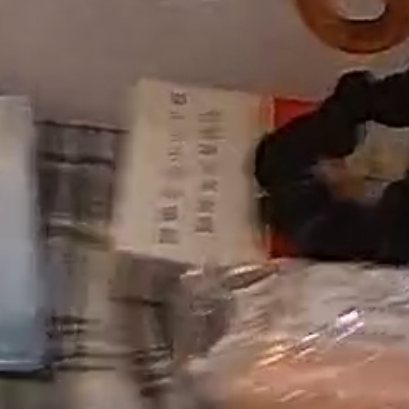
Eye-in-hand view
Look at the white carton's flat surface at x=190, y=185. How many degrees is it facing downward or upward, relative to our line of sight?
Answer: up by 36°
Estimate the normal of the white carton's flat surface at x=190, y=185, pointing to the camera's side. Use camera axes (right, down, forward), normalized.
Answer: x=0.09, y=-0.57, z=-0.81
